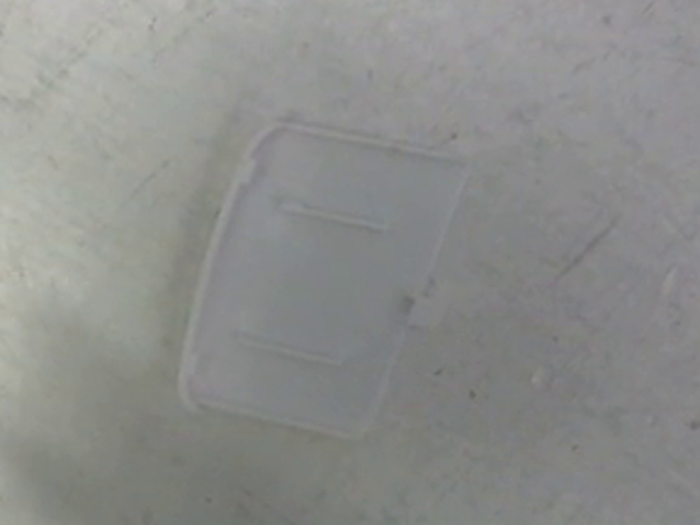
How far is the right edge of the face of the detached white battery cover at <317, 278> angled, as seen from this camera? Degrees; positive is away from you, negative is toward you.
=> 5
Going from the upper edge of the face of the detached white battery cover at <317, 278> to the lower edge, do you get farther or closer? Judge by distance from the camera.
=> Farther.
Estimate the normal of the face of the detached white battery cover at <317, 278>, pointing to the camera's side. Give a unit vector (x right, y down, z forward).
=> [0.11, 0.18, -0.98]
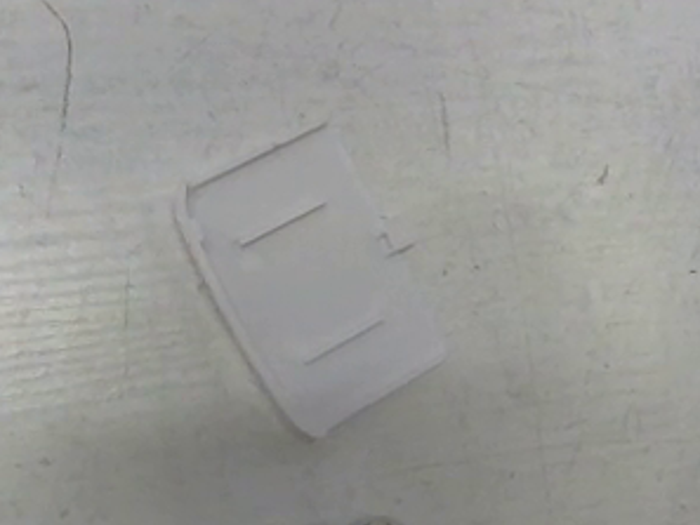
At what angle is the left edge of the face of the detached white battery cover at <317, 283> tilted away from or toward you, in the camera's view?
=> Toward by 15 degrees.
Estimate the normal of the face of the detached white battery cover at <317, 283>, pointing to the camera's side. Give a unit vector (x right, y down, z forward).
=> [0.29, -0.17, -0.94]
